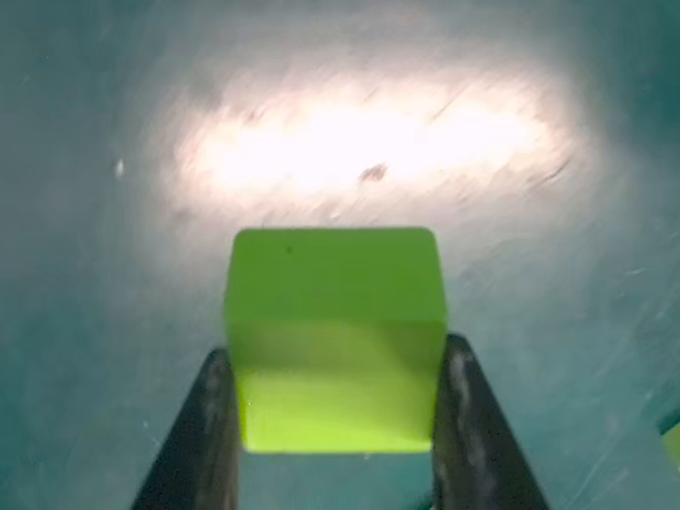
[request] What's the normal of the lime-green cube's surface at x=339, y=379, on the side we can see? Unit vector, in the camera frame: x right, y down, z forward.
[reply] (-0.01, 0.68, -0.73)
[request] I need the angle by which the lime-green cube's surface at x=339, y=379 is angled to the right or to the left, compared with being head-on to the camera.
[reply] to the left by 1°
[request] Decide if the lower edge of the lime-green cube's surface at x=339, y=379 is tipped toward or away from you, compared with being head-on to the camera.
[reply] away from me
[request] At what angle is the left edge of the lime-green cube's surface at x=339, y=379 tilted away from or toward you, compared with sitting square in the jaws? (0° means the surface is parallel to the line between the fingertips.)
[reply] away from me by 2°
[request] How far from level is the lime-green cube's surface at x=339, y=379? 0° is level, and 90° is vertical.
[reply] 8°
